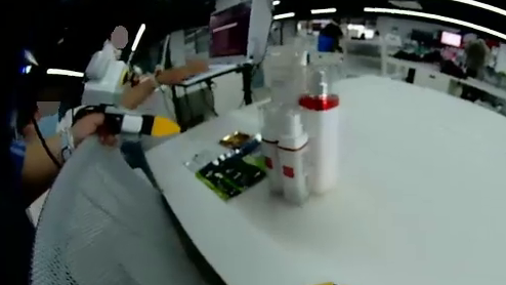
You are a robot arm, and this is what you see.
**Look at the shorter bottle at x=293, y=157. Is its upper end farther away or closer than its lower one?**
Closer

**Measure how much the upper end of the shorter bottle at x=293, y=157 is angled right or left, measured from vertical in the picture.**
2 degrees left

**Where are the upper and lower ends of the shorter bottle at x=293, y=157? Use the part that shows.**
x=292, y=110 and x=295, y=204

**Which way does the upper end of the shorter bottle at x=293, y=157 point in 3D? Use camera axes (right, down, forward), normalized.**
[-0.12, -0.92, -0.37]

